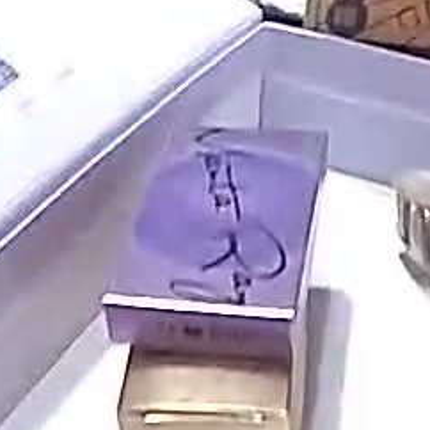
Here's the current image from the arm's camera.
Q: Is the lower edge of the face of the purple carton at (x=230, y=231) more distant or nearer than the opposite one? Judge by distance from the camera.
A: nearer
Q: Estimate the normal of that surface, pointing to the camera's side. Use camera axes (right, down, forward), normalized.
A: x=-0.03, y=-0.81, z=-0.59
